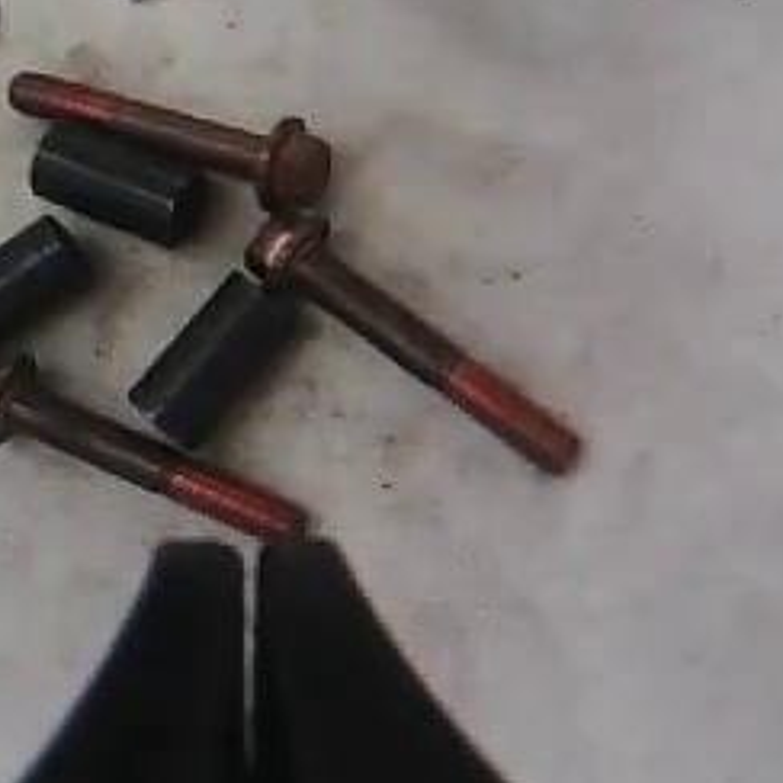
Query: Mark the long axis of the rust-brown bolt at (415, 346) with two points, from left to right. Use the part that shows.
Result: (261, 231) and (574, 465)
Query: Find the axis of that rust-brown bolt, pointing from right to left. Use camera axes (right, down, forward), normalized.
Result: (-0.79, -0.60, 0.14)
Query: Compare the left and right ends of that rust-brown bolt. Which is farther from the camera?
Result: The left end
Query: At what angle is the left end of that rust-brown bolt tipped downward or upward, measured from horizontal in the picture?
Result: 37° upward
